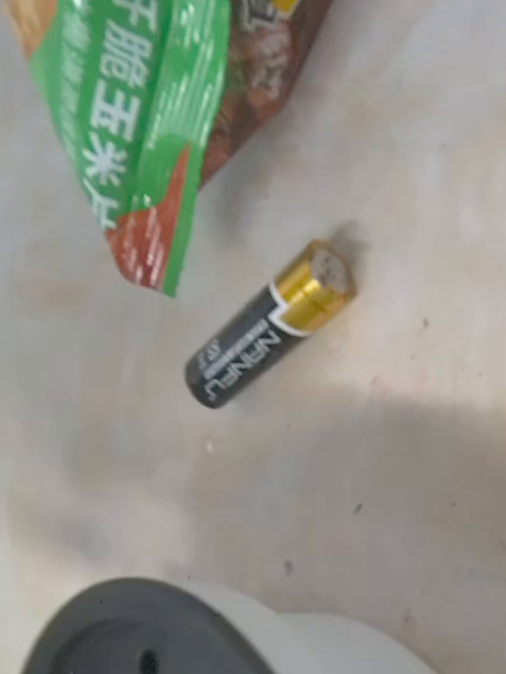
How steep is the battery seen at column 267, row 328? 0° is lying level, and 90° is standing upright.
5 degrees
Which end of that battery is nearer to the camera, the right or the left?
the right end
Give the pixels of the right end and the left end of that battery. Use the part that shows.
column 344, row 257 and column 192, row 396
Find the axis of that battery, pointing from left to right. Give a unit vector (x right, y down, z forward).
[0.56, -0.46, -0.69]
